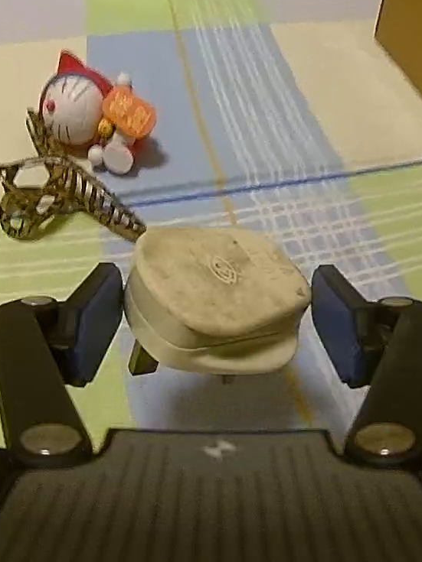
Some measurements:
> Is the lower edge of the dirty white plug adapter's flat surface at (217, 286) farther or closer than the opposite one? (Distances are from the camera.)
Closer.
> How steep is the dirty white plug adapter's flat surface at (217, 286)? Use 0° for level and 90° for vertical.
10°.
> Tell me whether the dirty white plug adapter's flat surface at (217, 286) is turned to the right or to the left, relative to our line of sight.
Right.
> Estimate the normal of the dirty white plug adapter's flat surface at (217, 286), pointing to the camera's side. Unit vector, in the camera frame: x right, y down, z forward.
[0.18, -0.66, -0.73]
